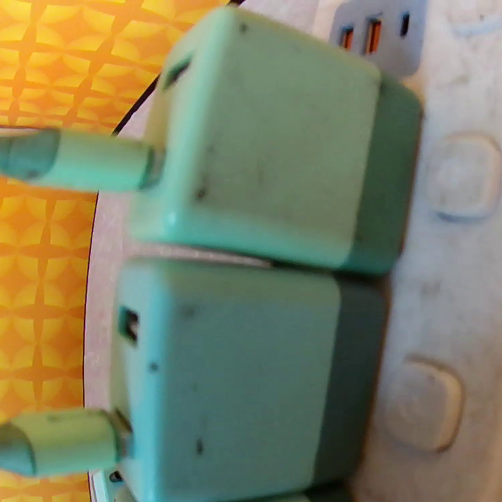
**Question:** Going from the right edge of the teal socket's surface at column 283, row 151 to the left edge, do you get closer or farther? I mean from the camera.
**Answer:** closer

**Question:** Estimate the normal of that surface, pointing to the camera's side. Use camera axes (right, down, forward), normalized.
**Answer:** x=0.39, y=-0.01, z=-0.92

